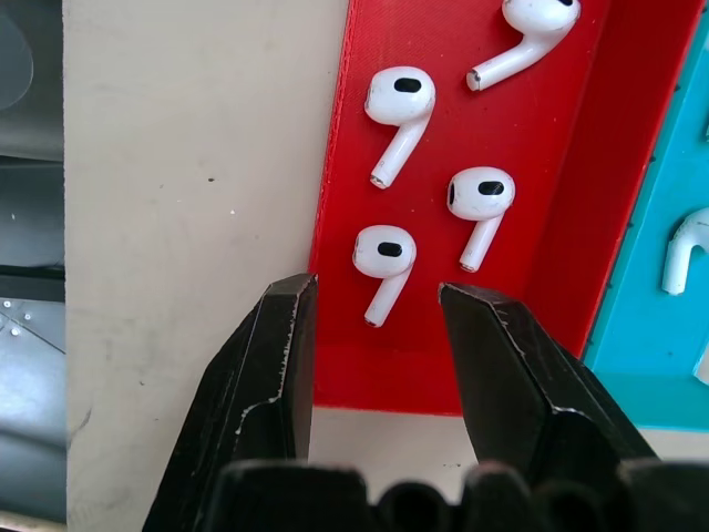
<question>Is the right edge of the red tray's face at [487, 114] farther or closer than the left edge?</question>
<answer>Farther</answer>
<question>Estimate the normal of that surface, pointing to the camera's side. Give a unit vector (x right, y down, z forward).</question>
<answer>(0.12, 0.27, -0.95)</answer>
